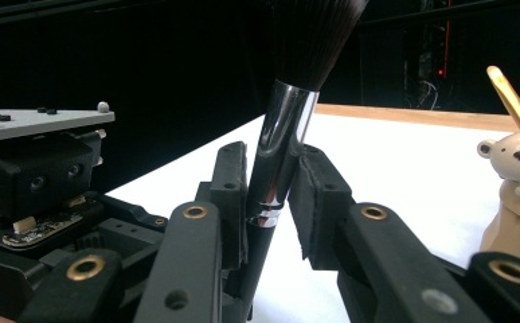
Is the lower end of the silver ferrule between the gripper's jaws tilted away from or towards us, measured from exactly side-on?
away
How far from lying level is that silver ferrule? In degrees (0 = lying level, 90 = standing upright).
63 degrees
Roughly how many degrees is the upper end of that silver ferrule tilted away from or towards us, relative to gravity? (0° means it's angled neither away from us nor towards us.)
6 degrees away
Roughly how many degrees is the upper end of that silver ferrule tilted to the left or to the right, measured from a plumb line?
27 degrees right
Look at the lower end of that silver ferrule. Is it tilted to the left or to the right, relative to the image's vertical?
left
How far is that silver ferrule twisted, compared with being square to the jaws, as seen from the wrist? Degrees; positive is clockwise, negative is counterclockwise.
13
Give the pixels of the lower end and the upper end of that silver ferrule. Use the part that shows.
column 258, row 226 and column 297, row 85
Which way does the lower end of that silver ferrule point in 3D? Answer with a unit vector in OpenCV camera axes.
x=-0.24, y=0.91, z=0.32
